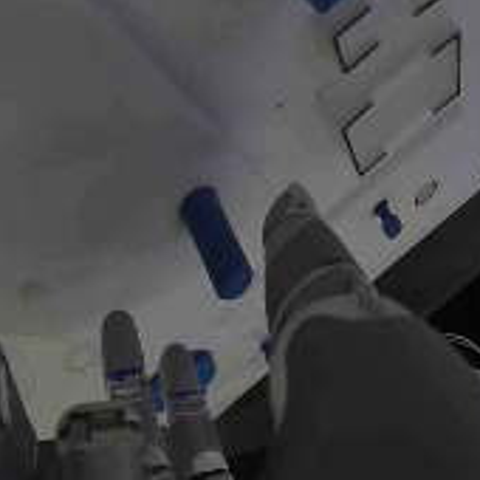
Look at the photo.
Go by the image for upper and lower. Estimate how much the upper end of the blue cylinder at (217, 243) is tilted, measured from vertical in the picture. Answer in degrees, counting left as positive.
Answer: 26
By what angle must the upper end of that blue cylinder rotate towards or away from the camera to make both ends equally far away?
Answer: turn it 28° towards the camera
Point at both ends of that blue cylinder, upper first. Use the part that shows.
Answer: (192, 193) and (241, 293)
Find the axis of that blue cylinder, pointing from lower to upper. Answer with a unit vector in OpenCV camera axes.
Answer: x=-0.48, y=-0.76, z=0.44
